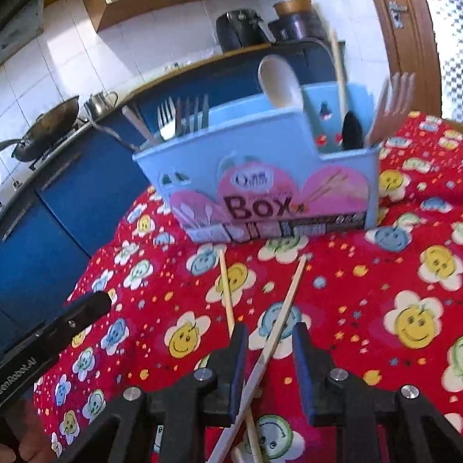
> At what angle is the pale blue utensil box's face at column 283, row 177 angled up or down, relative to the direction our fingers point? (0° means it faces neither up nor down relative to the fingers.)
40° down
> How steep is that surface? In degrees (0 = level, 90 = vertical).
87°
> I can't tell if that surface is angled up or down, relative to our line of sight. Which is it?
down
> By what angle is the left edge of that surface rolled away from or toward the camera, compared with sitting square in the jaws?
5° away
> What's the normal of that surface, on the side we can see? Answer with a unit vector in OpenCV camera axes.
(-0.19, 0.72, -0.67)
